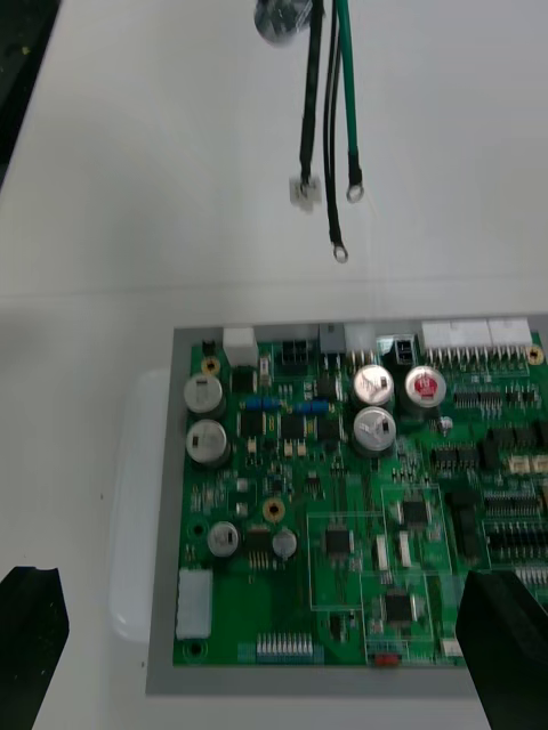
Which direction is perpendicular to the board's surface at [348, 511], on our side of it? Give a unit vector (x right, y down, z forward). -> (-0.06, -0.39, -0.92)
